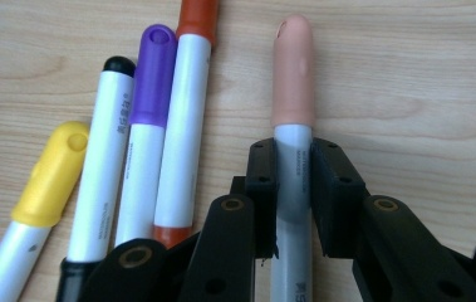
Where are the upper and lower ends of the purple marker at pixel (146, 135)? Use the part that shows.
(159, 24) and (134, 245)
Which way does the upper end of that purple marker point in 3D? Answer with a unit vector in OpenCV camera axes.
[0.07, -0.99, 0.11]
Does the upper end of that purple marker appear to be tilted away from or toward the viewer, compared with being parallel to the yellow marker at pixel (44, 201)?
Away.
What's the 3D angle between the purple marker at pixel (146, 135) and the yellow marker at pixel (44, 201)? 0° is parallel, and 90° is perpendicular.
17 deg.
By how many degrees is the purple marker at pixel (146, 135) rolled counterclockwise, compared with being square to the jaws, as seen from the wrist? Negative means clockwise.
-3
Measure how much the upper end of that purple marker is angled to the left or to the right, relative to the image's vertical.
Right by 6 deg.
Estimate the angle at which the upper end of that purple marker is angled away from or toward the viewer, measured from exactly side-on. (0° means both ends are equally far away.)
Away by 9 deg.
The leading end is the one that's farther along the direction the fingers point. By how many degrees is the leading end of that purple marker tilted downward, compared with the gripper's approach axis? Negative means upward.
-66
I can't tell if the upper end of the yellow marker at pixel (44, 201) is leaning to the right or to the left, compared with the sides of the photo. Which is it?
Right.
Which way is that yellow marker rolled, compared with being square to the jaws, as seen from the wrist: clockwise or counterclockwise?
CW.
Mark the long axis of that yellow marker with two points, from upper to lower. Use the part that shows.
(74, 120) and (4, 300)
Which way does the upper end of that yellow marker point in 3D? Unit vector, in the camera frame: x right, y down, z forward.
[0.33, -0.94, 0.00]
